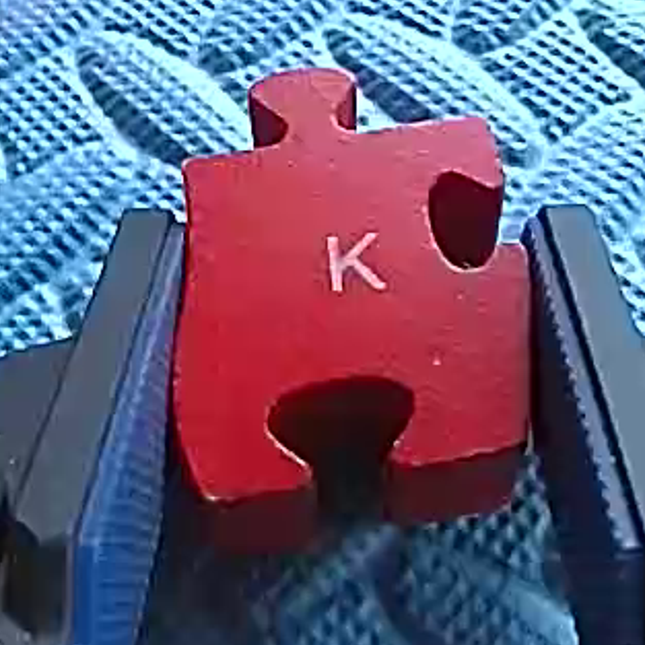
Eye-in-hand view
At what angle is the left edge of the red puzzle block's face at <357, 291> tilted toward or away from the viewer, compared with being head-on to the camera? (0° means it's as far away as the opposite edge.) 1 degree away.
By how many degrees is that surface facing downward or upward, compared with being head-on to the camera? 29 degrees up.
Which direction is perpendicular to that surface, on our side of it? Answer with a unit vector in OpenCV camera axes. [-0.04, -0.47, -0.88]
